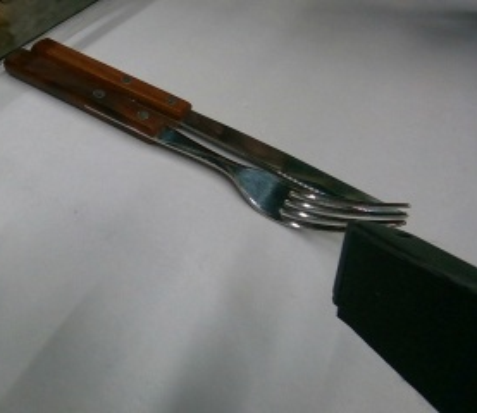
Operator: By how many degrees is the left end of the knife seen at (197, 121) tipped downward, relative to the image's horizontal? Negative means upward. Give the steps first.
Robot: Ends: left (34, 40); right (372, 210)
Result: -27
